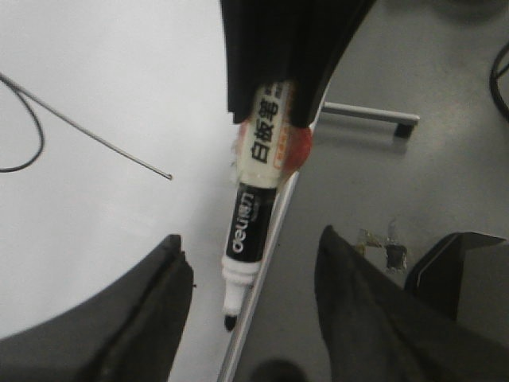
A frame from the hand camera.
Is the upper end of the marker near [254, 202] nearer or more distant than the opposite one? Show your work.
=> Ends: upper [280, 80]; lower [227, 330]
Axis, lower to upper (right, down, forward): (0.20, -0.95, -0.23)
Result: Nearer
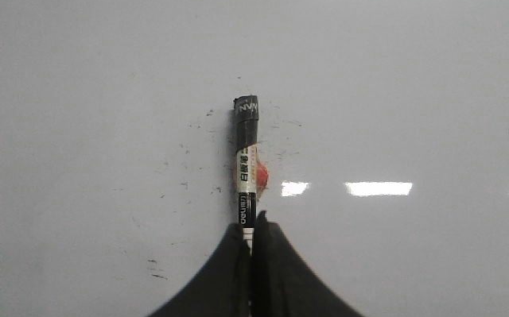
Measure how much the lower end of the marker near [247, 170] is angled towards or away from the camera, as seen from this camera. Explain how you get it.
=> Ends: lower [247, 246]; upper [246, 95]
Axis, upper to lower (right, down, forward): (0.00, 1.00, 0.00)
Result: Away by 2°
